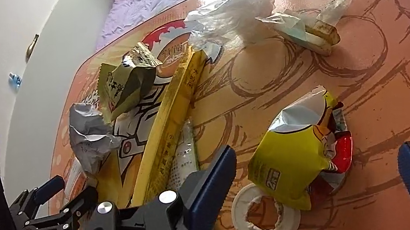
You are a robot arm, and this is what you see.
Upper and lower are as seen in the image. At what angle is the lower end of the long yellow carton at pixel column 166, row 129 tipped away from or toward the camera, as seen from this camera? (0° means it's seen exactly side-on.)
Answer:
Toward by 22°
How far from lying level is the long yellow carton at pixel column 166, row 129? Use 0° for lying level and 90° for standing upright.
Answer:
5°
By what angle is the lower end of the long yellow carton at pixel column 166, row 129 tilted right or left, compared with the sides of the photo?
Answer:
Left by 19°
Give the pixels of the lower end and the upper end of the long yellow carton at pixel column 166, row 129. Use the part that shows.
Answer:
column 144, row 211 and column 199, row 49
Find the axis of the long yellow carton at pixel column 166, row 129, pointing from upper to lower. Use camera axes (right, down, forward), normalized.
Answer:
[-0.28, 0.86, -0.43]
